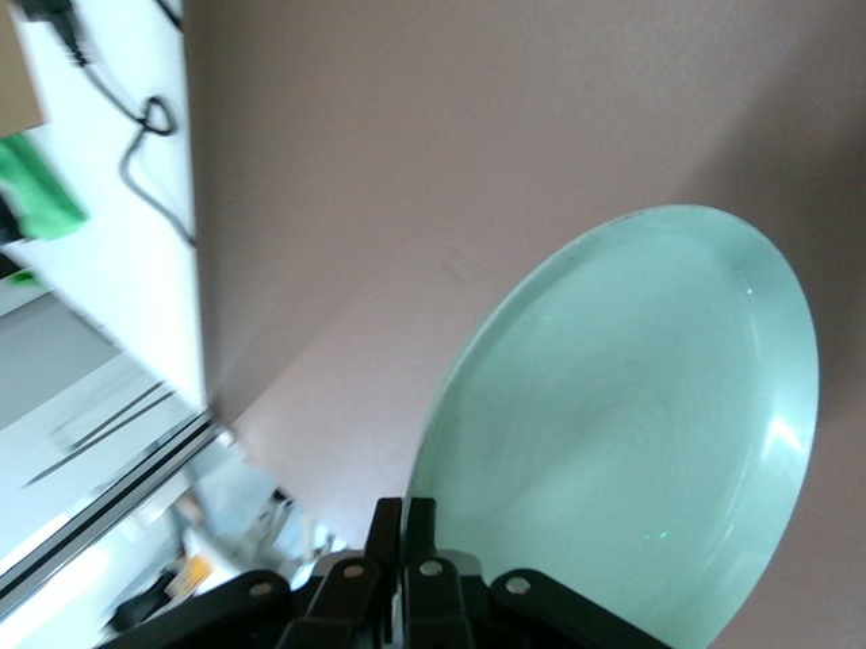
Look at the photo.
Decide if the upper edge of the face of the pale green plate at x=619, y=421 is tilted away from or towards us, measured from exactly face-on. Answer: Towards us.
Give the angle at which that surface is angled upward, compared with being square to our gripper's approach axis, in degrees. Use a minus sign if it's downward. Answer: -13
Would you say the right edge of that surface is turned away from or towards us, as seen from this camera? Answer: Away from us.
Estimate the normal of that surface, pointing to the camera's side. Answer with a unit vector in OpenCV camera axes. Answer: [0.34, 0.27, -0.90]
